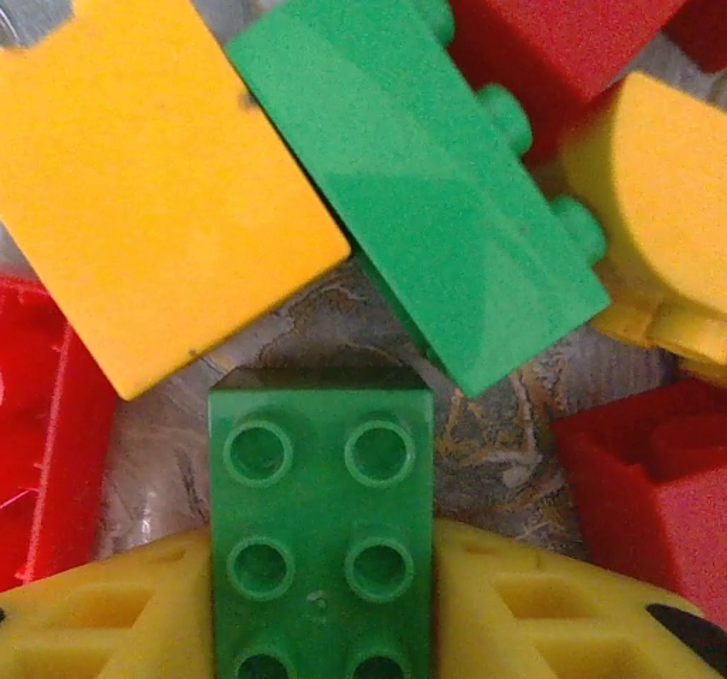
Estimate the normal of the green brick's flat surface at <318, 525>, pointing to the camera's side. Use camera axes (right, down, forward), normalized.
(0.12, 0.06, -0.99)
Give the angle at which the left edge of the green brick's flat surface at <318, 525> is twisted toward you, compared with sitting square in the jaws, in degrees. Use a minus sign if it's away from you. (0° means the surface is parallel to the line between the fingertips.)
3
